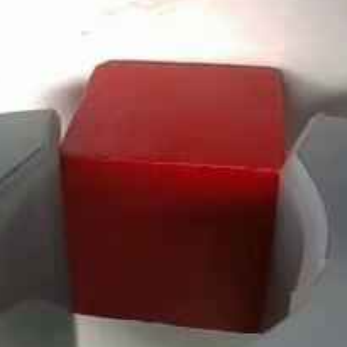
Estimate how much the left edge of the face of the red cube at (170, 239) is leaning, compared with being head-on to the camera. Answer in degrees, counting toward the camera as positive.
-7
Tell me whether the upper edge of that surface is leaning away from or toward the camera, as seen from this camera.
toward
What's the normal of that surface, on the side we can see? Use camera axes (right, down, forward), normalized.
(-0.10, 0.47, -0.88)
